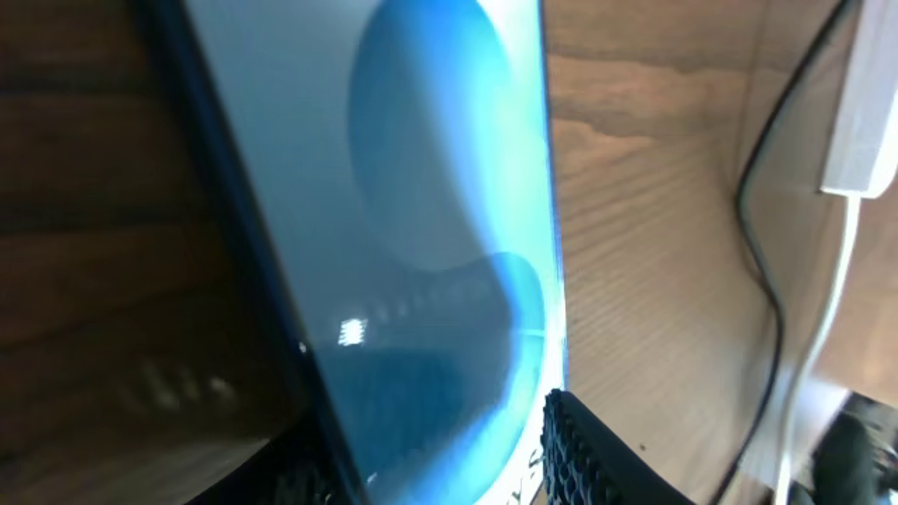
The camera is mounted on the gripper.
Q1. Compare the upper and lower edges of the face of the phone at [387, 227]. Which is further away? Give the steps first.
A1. Normal (right, down, forward): (0.65, 0.17, -0.74)
Result: lower

